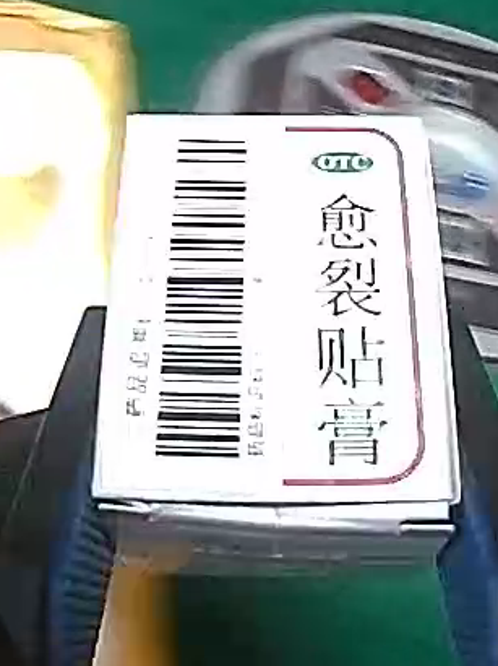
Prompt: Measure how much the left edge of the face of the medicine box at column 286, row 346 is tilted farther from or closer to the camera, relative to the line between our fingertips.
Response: 1° farther

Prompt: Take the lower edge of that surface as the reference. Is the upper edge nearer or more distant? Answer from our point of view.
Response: More distant

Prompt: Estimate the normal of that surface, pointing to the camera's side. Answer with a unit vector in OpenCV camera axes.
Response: x=-0.02, y=-0.42, z=-0.91

